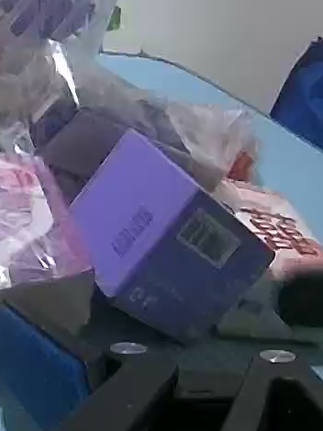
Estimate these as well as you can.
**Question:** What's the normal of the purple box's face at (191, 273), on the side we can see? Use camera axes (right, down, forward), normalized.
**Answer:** (0.38, 0.54, -0.75)

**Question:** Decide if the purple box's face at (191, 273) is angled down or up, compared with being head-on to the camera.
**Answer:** Down.

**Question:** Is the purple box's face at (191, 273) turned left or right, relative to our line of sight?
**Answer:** Right.

